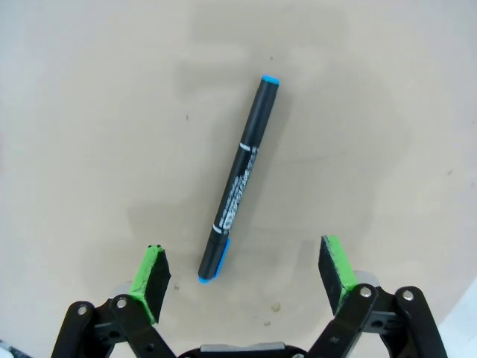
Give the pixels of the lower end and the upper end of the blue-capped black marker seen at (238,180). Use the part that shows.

(204,283) and (271,76)

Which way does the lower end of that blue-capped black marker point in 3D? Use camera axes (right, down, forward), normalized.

x=-0.29, y=0.88, z=0.38

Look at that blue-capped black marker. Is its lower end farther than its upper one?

Yep

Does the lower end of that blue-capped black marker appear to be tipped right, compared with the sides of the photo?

Nope

